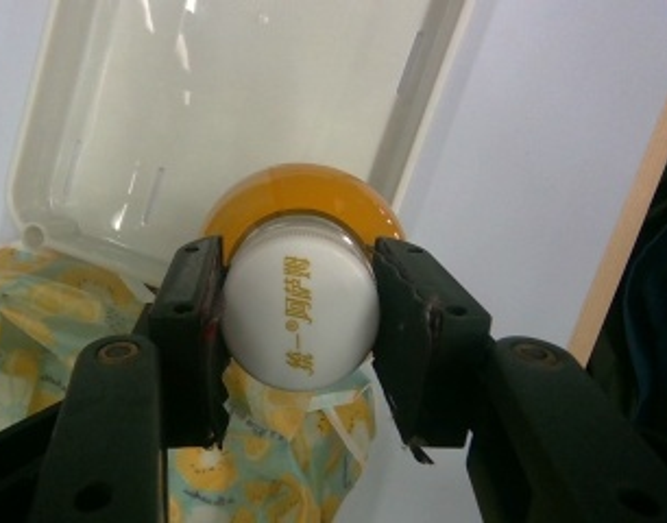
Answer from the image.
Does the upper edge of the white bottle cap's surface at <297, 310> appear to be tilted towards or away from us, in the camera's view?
Towards
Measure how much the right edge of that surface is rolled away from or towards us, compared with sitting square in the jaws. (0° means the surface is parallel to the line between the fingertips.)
Towards by 4 deg
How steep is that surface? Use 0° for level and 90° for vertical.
5 deg
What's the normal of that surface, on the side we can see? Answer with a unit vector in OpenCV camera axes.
(0.09, 0.21, -0.97)
